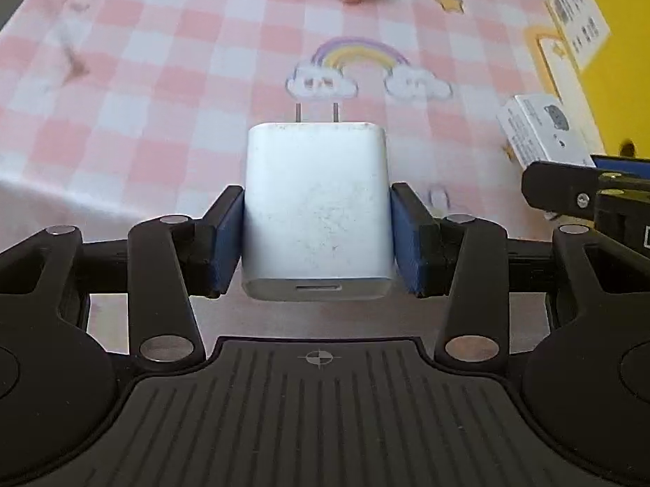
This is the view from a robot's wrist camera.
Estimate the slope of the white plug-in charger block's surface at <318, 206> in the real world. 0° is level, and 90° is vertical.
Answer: 17 degrees.
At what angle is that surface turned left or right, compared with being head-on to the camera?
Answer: 0 degrees.
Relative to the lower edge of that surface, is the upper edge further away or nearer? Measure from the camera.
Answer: Further away.
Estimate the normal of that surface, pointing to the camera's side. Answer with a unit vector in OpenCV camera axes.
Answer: x=0.00, y=-0.24, z=-0.97
